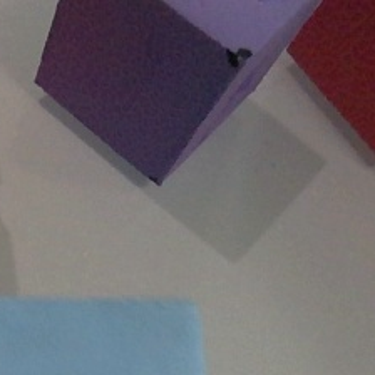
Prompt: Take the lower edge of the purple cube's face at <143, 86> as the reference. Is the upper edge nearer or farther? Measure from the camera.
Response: Nearer

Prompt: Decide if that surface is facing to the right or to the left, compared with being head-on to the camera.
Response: Left

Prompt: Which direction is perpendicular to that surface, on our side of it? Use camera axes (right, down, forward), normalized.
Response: (-0.53, 0.59, -0.62)

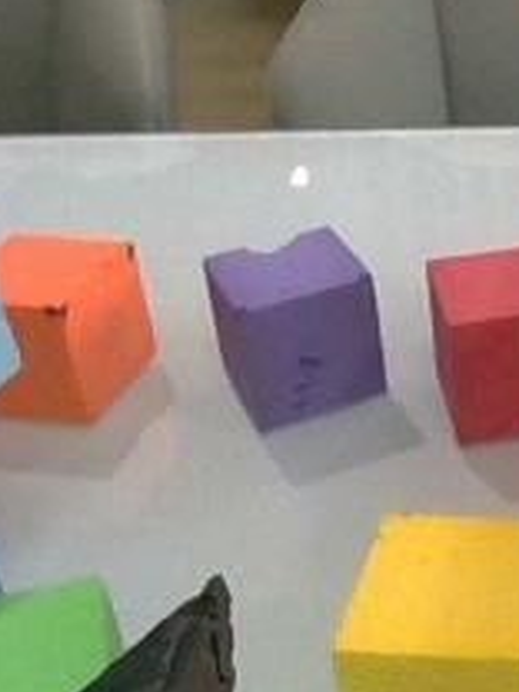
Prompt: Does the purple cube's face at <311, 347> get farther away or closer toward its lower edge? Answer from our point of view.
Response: Farther away

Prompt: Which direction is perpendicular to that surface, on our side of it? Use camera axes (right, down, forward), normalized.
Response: (0.29, 0.46, -0.84)

